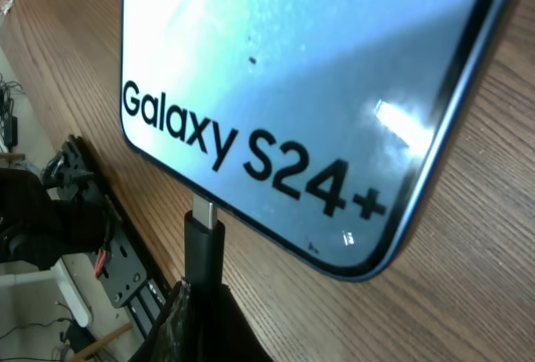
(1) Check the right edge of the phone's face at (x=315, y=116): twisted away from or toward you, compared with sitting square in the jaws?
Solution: toward
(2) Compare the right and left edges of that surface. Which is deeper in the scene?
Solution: left
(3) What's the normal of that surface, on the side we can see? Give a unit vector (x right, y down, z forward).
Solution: (-0.59, 0.15, -0.79)
